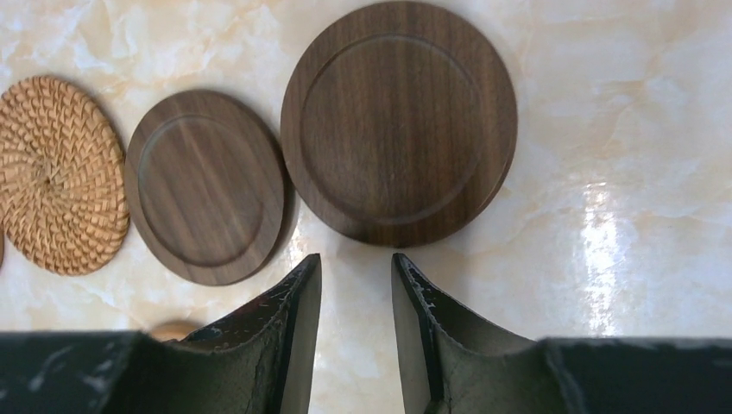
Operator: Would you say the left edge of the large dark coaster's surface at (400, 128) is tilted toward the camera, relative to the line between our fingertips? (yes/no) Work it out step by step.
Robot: Normal (right, down, forward): [-0.31, 0.15, -0.94]
Line between the fingertips: [1.00, 0.01, 0.01]
Result: no
